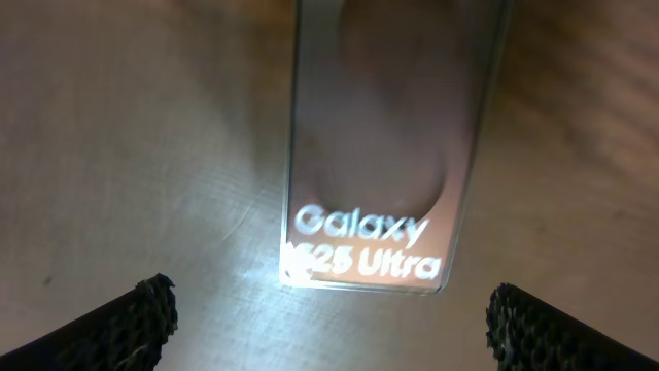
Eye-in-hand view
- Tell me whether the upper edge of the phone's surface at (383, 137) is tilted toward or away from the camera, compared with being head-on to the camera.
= toward
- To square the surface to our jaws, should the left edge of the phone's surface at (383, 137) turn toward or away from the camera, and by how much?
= turn it 1 degree away from the camera
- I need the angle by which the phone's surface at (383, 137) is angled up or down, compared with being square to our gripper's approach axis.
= 8 degrees up
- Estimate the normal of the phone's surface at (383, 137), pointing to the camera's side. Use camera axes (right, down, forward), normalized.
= (0.01, 0.31, -0.95)
